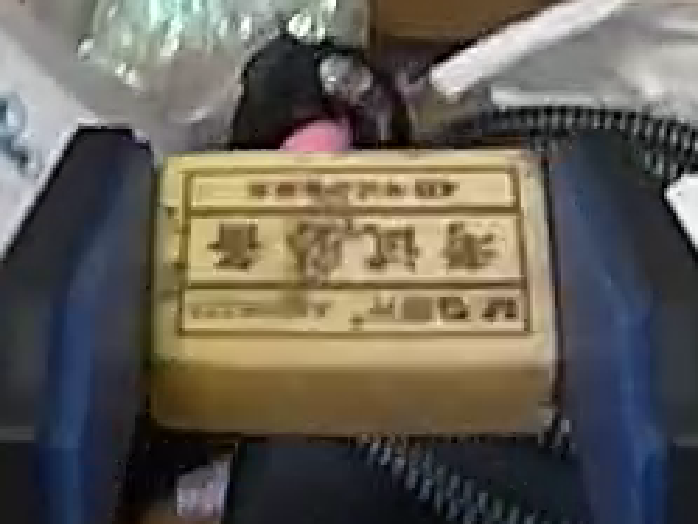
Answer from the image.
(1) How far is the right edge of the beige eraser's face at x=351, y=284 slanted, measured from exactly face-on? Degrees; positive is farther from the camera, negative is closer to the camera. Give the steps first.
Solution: Normal (right, down, forward): [-0.02, -0.69, -0.72]
Result: -1
